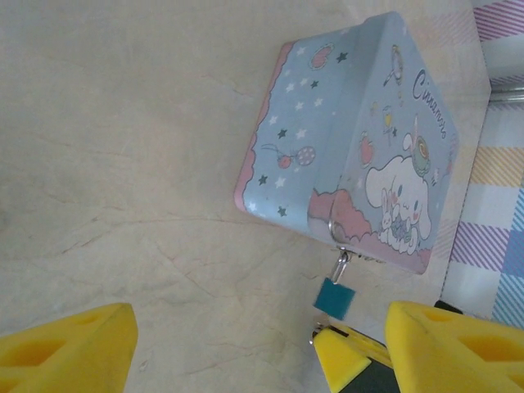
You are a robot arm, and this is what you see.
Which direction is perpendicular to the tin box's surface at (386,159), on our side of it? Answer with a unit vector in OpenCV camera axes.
(0.69, 0.14, -0.71)
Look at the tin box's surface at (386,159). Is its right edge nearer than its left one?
nope
